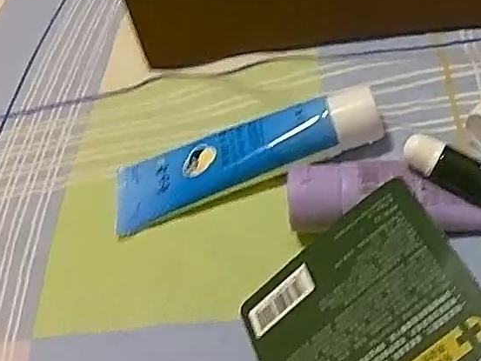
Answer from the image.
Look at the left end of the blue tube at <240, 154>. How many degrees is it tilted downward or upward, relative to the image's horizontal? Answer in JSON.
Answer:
{"direction": "down", "degrees": 20}
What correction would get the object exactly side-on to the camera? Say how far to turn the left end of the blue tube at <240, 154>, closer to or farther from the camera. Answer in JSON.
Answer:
{"turn": "closer", "degrees": 16}
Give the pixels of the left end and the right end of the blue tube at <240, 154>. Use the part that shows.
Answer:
<106, 207> and <376, 106>
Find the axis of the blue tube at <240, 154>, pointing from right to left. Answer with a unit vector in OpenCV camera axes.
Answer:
(-0.91, 0.32, 0.27)
